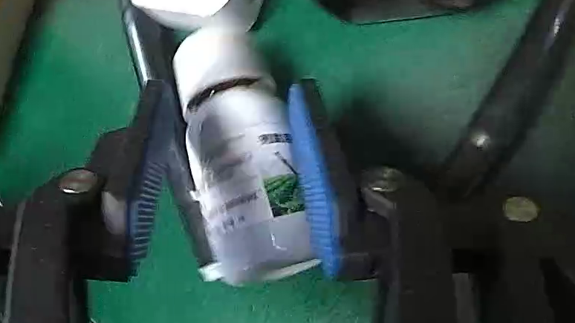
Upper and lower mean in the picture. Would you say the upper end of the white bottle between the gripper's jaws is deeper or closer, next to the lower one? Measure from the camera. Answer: deeper
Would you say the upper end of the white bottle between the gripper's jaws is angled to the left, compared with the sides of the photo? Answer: yes
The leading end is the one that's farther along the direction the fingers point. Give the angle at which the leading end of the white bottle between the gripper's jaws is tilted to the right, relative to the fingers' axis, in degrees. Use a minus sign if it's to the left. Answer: -13
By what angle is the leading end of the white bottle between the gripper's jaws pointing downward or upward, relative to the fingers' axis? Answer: 33° upward
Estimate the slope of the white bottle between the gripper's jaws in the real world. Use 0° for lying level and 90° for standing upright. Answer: 1°
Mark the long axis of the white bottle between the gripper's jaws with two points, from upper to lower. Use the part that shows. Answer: <209, 26> and <267, 280>
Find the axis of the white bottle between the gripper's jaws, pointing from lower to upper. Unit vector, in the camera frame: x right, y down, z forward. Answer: [-0.26, -0.92, 0.29]
